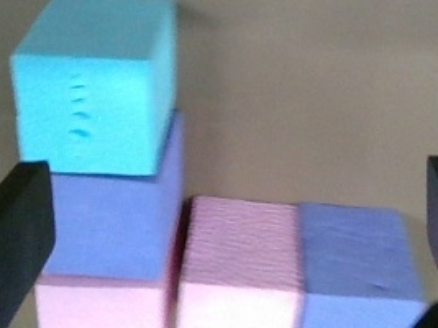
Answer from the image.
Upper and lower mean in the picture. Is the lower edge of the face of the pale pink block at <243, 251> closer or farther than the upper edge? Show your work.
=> Normal (right, down, forward): [0.08, -0.75, -0.65]
Result: Closer.
